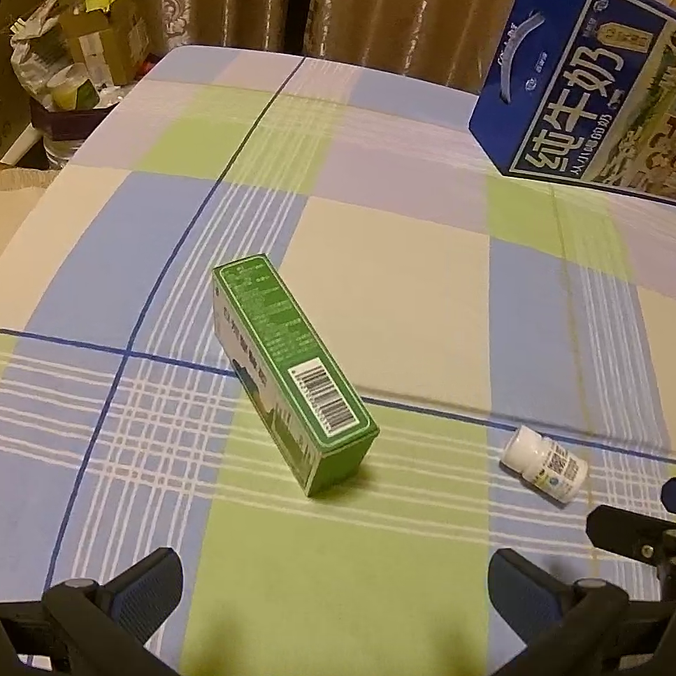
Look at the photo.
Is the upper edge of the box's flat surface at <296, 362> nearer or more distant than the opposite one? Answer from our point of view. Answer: More distant
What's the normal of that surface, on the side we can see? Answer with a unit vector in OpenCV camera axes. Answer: x=0.16, y=-0.57, z=-0.81
